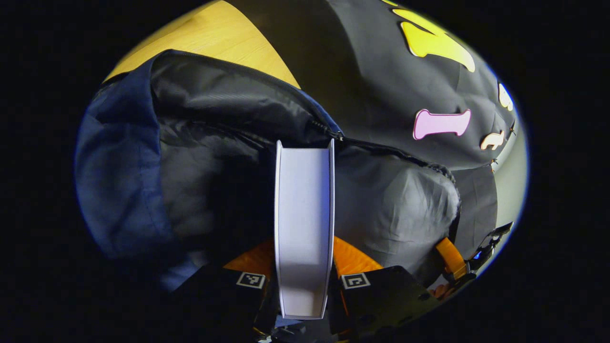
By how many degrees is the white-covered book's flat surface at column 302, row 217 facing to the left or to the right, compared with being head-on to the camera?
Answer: 0 degrees
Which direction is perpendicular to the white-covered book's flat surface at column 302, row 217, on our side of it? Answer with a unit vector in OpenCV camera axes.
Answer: (0.01, -0.18, -0.98)
